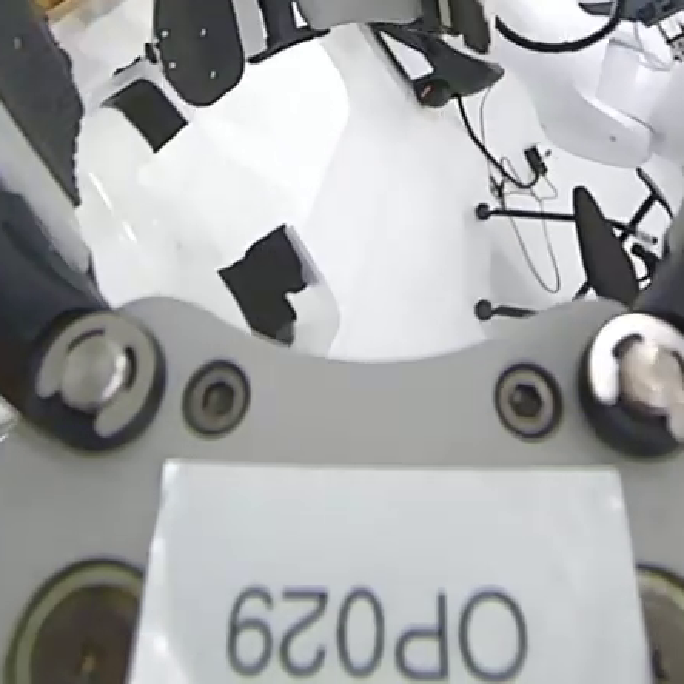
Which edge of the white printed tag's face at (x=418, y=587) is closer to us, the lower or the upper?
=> Lower
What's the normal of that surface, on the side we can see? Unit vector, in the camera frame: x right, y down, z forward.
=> x=-0.04, y=-0.49, z=-0.87
